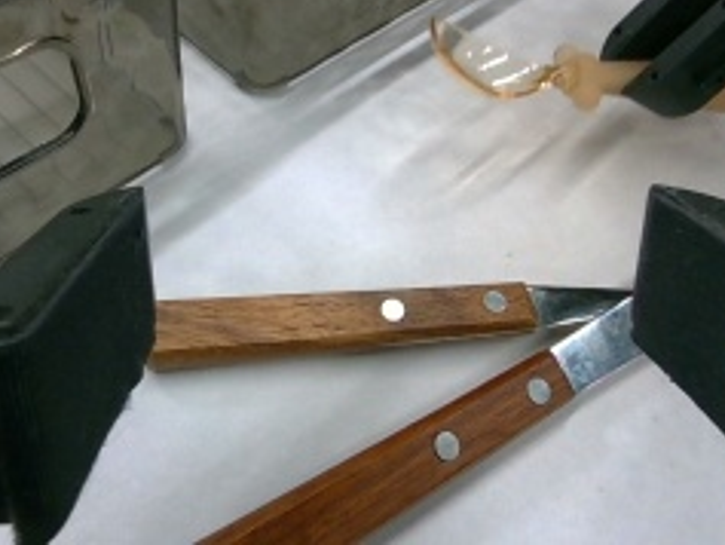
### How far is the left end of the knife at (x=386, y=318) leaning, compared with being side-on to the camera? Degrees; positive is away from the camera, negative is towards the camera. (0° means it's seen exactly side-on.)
-13

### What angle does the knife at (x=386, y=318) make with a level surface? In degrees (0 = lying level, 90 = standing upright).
1°

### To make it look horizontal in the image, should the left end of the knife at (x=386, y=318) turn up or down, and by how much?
Turn it up by 4°

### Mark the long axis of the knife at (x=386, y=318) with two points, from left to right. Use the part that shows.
(x=150, y=333) and (x=630, y=301)

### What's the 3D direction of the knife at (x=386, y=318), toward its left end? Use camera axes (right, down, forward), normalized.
x=-0.98, y=0.06, z=-0.17

